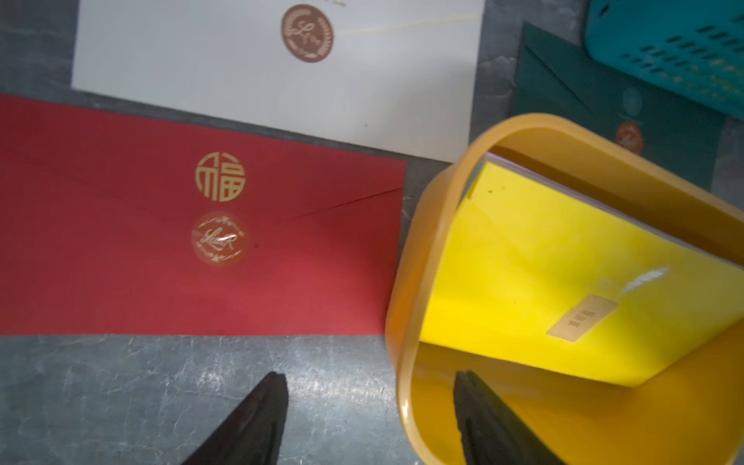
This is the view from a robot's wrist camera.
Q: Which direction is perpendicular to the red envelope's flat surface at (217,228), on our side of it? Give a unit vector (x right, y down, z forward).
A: [0.23, 0.06, -0.97]
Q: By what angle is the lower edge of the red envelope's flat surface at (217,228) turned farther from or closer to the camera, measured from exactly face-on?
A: farther by 3°
